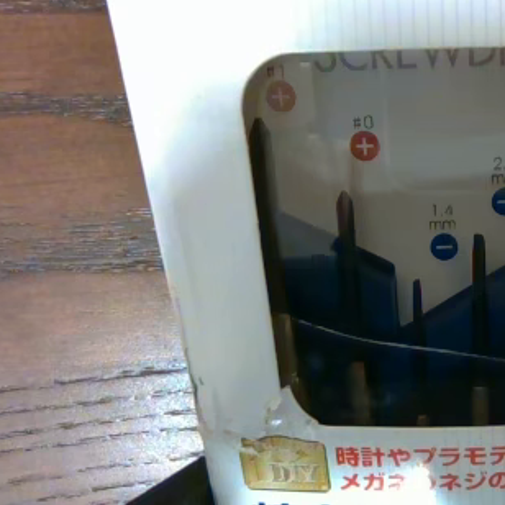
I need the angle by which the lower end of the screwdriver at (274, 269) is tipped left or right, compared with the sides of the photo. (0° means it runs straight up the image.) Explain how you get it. Ends: lower (294, 414); upper (253, 118)
Result: right by 8 degrees
